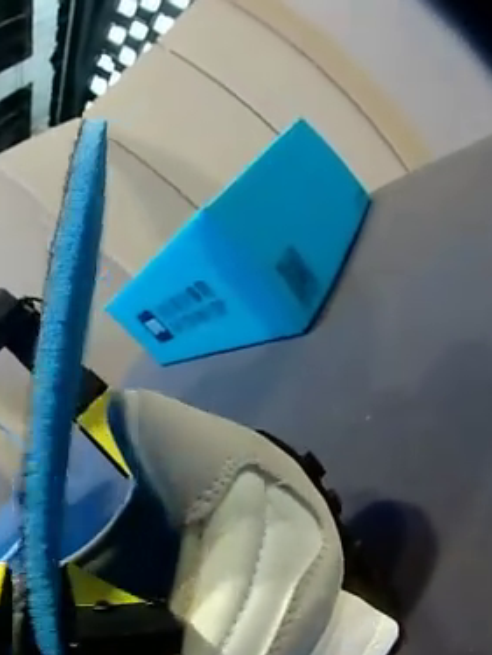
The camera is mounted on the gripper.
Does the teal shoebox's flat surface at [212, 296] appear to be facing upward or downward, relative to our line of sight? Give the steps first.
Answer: Normal (right, down, forward): [-0.53, 0.65, -0.55]
Result: Down.
